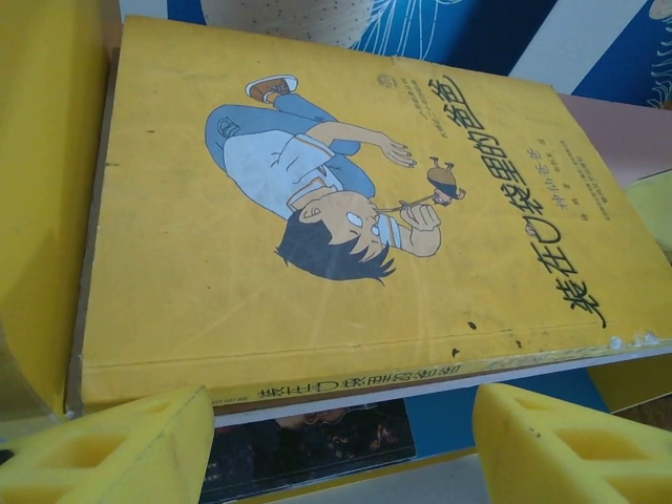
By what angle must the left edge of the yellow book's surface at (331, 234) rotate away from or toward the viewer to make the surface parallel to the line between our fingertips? Turn it 18° away from the viewer
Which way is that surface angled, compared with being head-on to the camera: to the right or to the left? Right
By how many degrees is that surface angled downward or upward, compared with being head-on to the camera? 35° up
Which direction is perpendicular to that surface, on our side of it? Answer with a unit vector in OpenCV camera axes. [0.28, -0.52, -0.80]
